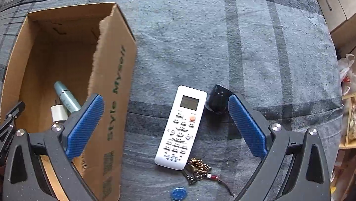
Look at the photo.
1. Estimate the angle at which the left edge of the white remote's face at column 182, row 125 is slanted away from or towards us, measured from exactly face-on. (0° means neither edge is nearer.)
Towards us by 4°
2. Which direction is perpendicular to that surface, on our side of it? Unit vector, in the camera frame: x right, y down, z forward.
(0.04, -0.14, -0.99)
